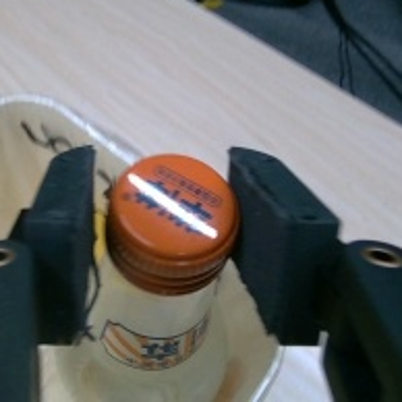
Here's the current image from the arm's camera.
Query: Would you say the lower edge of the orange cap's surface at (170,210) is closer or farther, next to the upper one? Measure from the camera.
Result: closer
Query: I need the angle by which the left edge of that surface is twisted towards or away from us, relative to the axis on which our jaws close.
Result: towards us by 4 degrees
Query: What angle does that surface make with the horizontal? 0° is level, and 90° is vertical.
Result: 3 degrees
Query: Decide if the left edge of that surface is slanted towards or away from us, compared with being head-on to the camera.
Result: towards us
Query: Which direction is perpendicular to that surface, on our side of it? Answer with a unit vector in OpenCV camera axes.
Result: x=0.20, y=-0.58, z=-0.79
